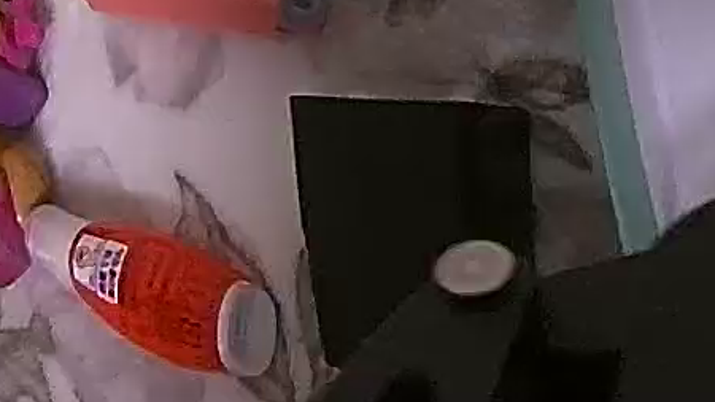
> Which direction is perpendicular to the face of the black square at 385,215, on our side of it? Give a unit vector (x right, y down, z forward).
(-0.53, 0.08, -0.85)
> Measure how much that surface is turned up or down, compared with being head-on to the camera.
6° down.
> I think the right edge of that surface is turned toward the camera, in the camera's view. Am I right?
Yes.
